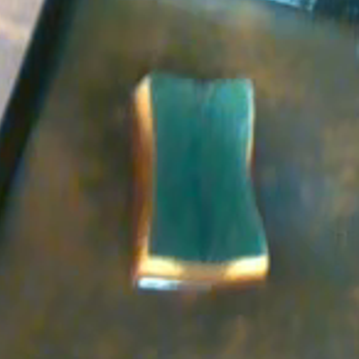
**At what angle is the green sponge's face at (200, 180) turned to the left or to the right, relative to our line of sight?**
10 degrees to the right.

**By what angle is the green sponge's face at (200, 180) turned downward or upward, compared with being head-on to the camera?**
26 degrees upward.

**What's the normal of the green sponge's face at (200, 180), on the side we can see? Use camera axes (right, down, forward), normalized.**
(0.14, -0.43, -0.89)

